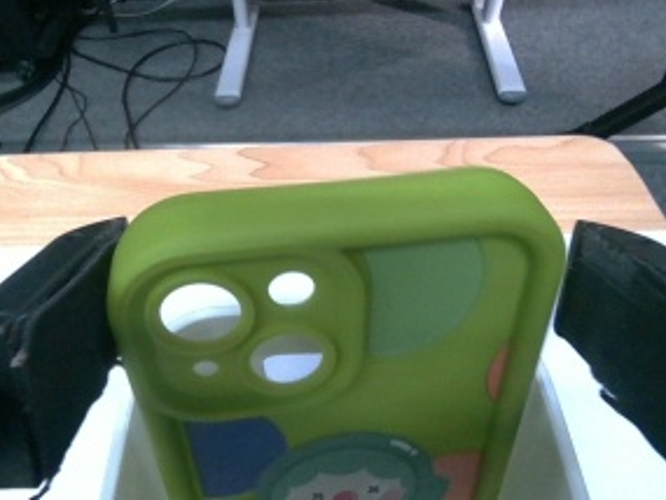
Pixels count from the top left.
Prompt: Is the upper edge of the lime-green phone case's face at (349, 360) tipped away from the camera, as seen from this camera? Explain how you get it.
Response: Normal (right, down, forward): x=0.15, y=0.51, z=-0.85
Result: no

